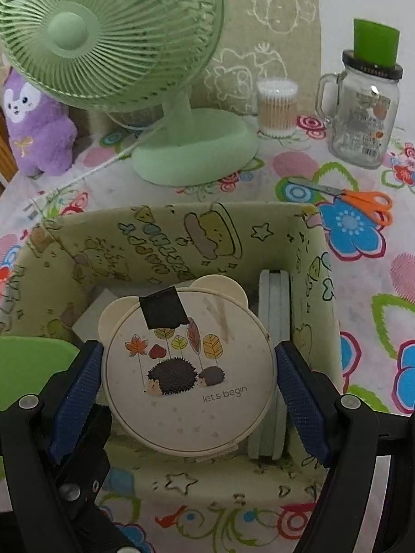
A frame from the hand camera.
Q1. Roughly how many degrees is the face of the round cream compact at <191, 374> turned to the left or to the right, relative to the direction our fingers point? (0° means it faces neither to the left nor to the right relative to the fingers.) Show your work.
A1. Normal (right, down, forward): (0.07, -0.47, -0.88)
Fingers: (-0.06, -0.27, 0.96)
Result: 1° to the right.

